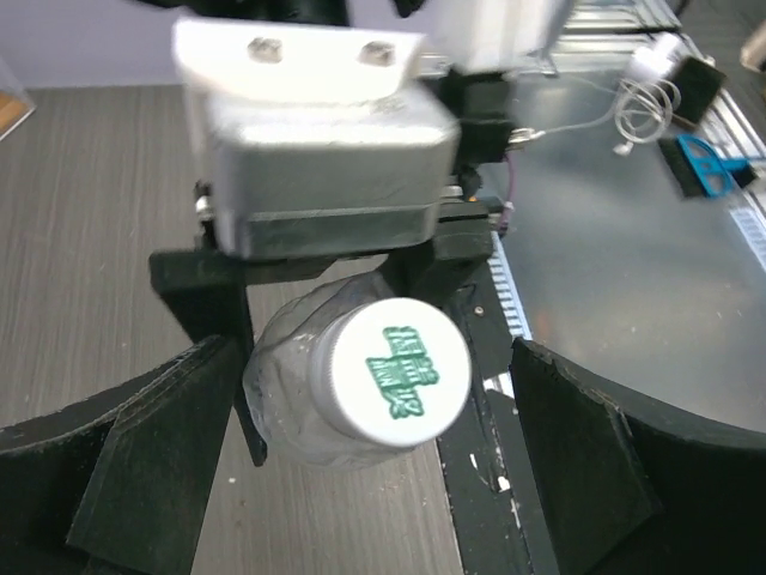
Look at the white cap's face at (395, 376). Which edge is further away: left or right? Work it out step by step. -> Normal (right, down, forward): [0.21, -0.23, -0.95]
Result: Right.
